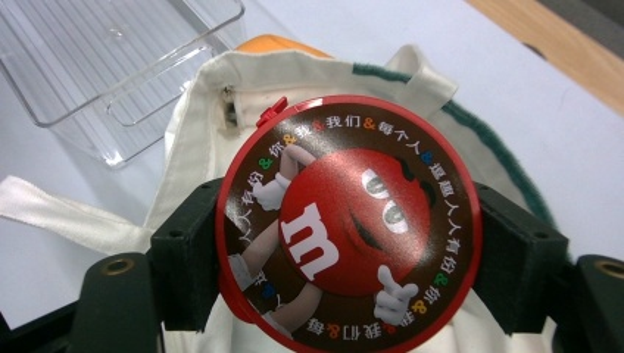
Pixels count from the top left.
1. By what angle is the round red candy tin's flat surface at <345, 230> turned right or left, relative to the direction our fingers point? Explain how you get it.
Normal (right, down, forward): x=0.01, y=-0.04, z=-1.00
Fingers: x=-0.01, y=-0.31, z=0.95
Result: 0 degrees
